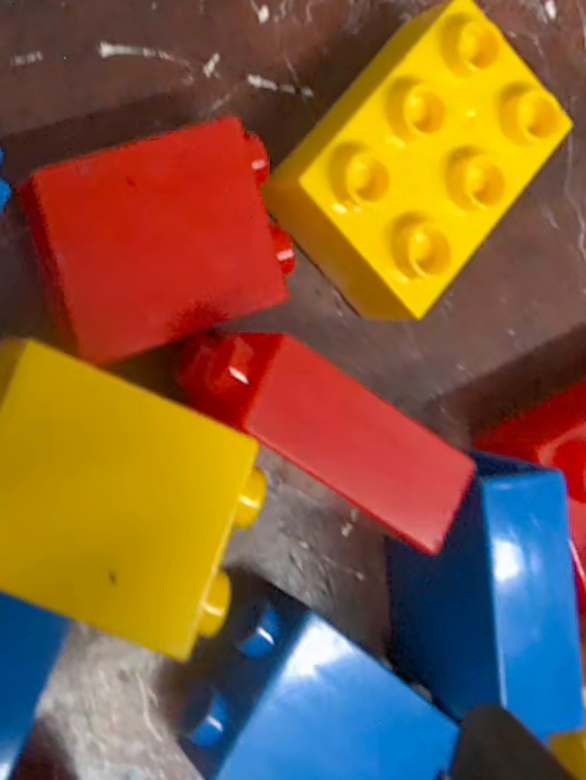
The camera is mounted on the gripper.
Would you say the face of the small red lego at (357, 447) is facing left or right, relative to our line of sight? right
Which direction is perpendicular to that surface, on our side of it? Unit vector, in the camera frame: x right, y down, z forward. x=0.39, y=0.06, z=-0.92
